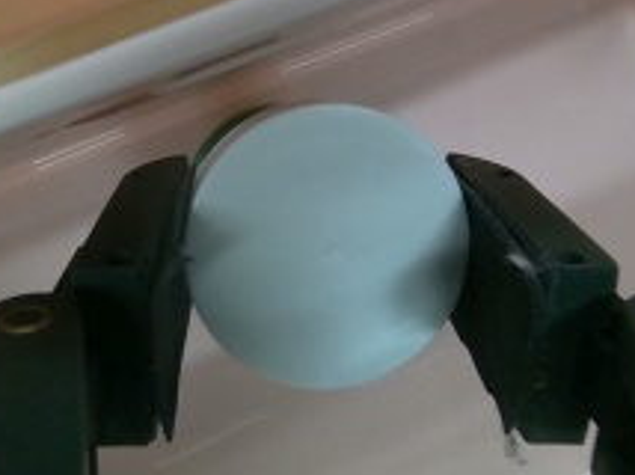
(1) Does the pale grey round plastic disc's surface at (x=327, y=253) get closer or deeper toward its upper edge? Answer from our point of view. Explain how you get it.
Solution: Normal (right, down, forward): x=0.14, y=0.19, z=-0.97
Result: Closer
